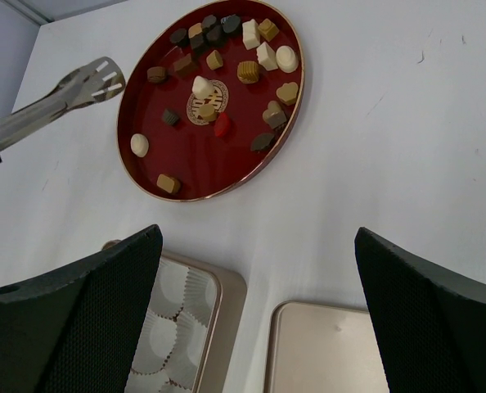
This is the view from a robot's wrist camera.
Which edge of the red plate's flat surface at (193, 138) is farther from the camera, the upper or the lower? the upper edge
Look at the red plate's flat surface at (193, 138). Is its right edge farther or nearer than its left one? nearer
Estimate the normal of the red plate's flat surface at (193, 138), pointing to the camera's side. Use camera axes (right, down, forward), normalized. x=-0.46, y=-0.23, z=-0.85
